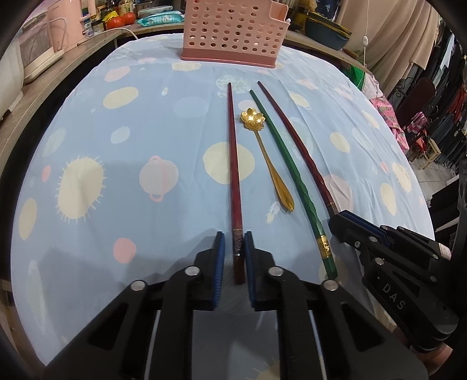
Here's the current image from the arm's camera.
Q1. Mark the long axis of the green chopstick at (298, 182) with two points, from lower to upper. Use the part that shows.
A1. (333, 279) and (250, 90)

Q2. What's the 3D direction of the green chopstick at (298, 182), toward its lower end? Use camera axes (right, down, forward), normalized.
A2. [0.25, 0.87, -0.42]

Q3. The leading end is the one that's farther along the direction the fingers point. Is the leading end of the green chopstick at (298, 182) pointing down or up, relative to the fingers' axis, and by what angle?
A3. up by 49°

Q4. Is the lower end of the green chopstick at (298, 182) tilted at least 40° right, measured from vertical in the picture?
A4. no

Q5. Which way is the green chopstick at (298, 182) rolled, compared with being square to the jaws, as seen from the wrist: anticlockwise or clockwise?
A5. anticlockwise

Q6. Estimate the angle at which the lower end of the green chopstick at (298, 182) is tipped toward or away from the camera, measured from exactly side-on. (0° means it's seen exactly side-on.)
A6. toward by 28°

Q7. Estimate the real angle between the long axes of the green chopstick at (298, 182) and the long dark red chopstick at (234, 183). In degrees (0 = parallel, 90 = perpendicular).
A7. 12°

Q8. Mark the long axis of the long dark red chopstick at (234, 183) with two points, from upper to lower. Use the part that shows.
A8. (229, 82) and (239, 284)

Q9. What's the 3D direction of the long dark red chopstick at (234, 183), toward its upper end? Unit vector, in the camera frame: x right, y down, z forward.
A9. [-0.04, -0.89, 0.46]

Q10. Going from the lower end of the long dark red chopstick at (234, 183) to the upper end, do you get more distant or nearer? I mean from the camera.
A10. more distant

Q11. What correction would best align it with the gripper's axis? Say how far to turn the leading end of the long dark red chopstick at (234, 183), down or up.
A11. turn it down by 47°

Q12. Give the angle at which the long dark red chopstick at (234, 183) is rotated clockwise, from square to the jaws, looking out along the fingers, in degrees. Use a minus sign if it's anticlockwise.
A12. -3

